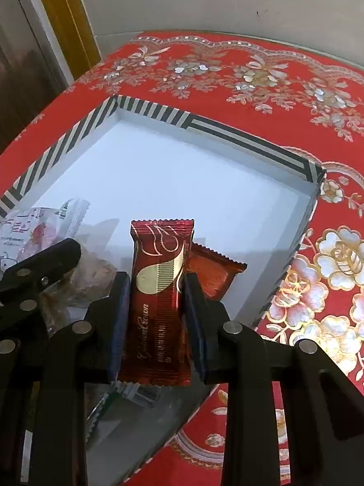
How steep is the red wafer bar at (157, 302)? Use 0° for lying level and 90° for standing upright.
3 degrees

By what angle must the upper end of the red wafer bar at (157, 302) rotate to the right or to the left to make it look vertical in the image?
turn it 2 degrees to the left

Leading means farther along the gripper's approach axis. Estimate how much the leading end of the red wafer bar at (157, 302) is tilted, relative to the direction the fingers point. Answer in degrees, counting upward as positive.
49

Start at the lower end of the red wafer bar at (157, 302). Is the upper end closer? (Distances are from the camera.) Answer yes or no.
no

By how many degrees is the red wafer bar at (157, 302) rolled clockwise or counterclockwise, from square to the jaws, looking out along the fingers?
2 degrees clockwise

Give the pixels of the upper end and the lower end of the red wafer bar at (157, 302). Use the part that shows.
(160, 219) and (155, 385)

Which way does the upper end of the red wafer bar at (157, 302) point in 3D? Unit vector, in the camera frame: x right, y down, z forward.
x=-0.01, y=-0.93, z=0.36

